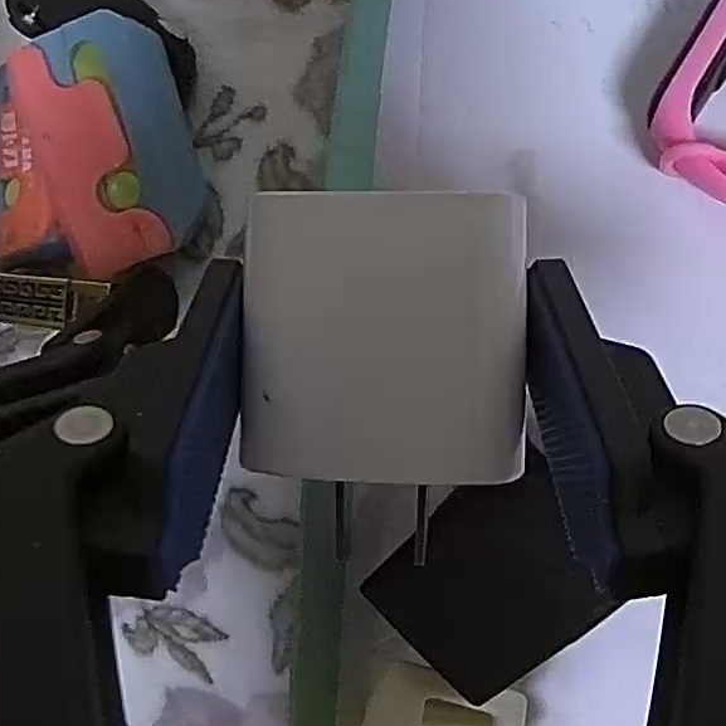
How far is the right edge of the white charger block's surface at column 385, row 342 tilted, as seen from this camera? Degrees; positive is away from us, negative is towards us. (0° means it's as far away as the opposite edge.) -5
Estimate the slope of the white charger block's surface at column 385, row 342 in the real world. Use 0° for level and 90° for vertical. 19°.
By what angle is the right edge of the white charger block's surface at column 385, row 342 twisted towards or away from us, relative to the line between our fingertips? Towards us by 6°.
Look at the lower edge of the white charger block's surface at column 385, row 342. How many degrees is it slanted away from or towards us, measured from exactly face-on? Away from us by 6°.
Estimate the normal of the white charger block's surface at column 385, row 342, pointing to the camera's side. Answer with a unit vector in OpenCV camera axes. (-0.12, 0.14, -0.98)
